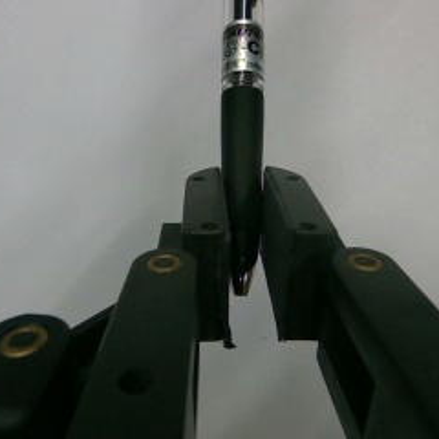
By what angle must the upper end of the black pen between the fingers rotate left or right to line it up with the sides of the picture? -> Turn it right by 1 deg
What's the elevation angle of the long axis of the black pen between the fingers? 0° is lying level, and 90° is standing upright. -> 10 deg
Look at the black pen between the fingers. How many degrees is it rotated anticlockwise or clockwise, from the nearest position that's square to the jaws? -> Anticlockwise by 1 deg
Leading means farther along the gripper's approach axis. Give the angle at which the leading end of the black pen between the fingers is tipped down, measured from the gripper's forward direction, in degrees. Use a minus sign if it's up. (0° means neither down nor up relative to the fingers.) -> -72
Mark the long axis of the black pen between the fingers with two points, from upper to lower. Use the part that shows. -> (x=241, y=0) and (x=244, y=293)
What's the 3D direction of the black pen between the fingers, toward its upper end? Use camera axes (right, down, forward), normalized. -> [-0.01, -1.00, 0.00]
